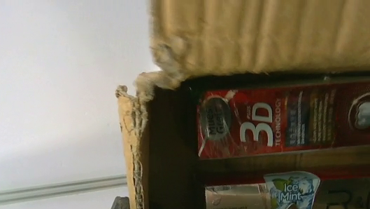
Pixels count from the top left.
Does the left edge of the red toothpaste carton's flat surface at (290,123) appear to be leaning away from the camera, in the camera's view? no
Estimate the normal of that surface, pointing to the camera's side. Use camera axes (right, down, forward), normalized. [0.18, 0.00, -0.98]
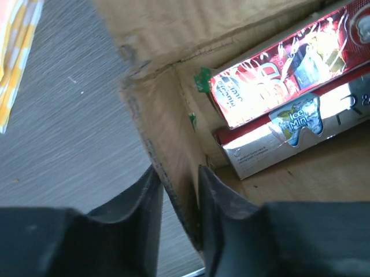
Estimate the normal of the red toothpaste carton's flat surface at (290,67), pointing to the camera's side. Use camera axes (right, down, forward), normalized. [-0.04, 0.32, -0.95]
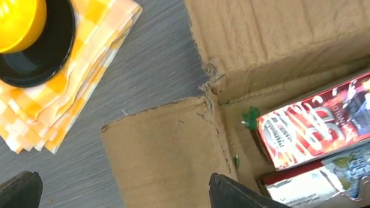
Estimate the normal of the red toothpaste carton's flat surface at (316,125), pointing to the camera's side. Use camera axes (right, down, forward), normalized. [-0.17, -0.11, -0.98]
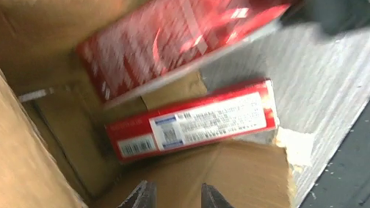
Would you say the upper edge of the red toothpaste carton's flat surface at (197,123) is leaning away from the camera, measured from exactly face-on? no
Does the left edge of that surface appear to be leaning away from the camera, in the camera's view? yes
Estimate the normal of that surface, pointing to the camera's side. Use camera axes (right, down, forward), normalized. [-0.23, 0.26, -0.94]
